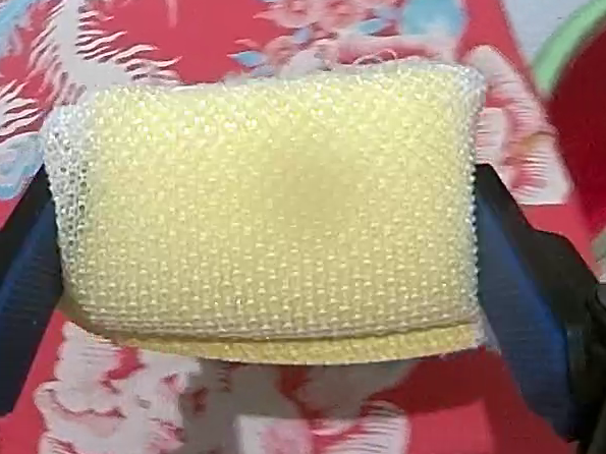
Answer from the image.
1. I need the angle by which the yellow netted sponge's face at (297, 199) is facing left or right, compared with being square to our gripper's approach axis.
Right by 3 degrees.
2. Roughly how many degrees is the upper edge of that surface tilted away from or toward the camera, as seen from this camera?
Away by 6 degrees.
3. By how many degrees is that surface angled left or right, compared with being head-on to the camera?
Right by 5 degrees.
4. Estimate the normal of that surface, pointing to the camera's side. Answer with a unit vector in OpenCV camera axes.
(0.09, -0.05, -0.99)
